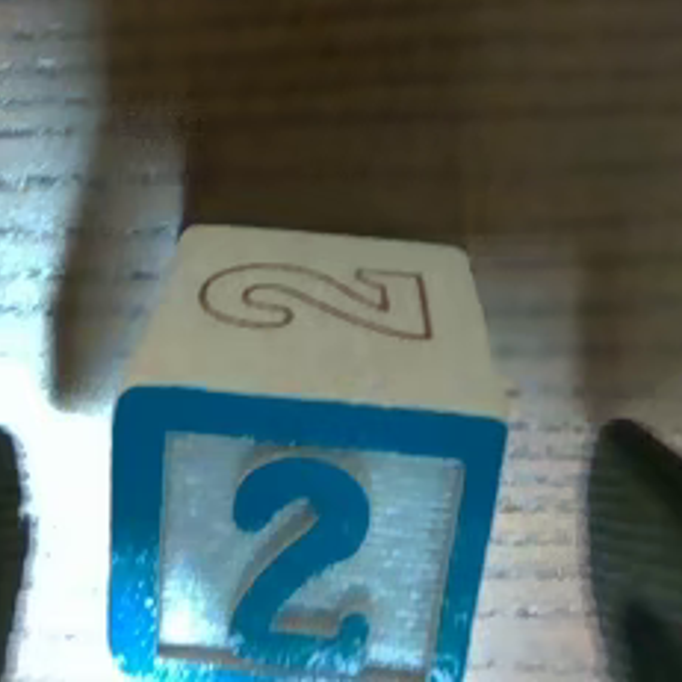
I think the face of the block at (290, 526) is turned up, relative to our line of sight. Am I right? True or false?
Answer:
False.
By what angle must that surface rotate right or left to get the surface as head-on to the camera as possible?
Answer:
Turn it 4 deg right.
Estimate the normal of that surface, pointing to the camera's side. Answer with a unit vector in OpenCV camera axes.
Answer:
[-0.01, 0.48, -0.88]
